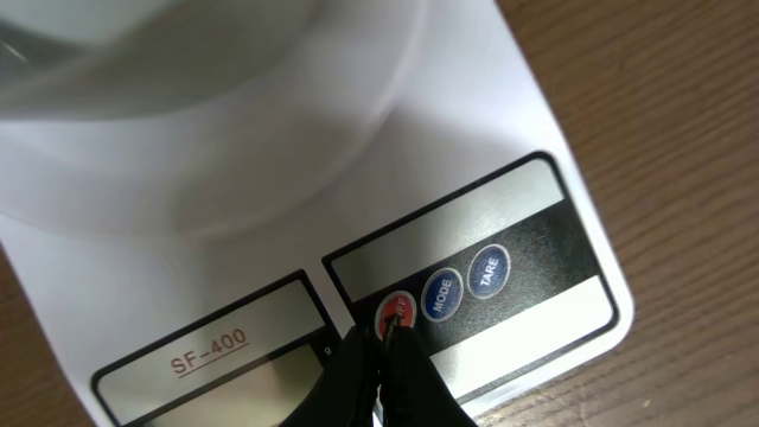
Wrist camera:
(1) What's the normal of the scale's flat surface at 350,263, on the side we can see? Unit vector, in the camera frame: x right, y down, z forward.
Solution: [0.02, 0.08, -1.00]
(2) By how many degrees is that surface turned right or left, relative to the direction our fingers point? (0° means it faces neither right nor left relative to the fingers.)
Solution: 2° right
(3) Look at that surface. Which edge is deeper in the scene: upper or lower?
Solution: the lower edge
